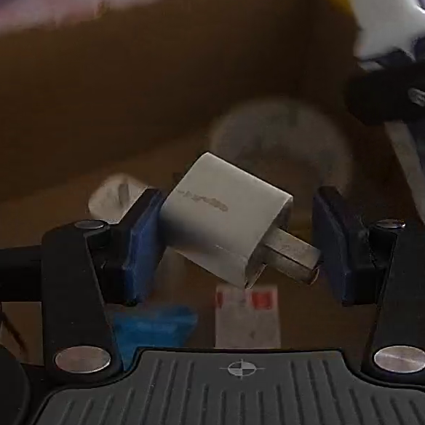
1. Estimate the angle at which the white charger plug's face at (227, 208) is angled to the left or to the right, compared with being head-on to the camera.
3° to the left
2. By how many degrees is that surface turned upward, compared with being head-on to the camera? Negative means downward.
28
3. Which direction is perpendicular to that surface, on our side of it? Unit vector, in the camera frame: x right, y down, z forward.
x=-0.06, y=-0.46, z=-0.89
